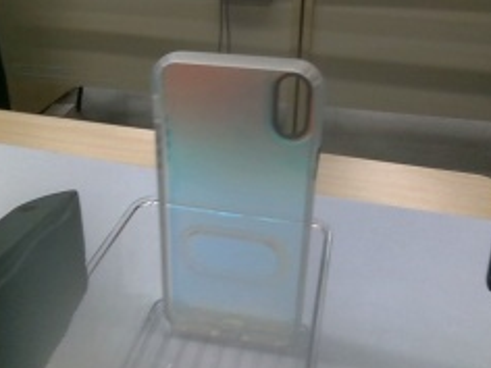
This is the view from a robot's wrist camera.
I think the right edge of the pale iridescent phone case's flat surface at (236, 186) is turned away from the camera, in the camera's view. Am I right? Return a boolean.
False
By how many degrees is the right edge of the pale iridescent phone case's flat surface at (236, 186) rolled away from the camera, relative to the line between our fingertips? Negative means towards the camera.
-11
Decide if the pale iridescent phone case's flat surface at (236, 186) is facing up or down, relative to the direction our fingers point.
Down.
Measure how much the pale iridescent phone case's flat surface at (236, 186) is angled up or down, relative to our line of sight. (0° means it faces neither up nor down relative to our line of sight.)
Down by 31 deg.
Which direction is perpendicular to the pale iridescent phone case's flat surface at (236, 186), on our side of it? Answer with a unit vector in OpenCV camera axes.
(-0.19, 0.50, -0.85)
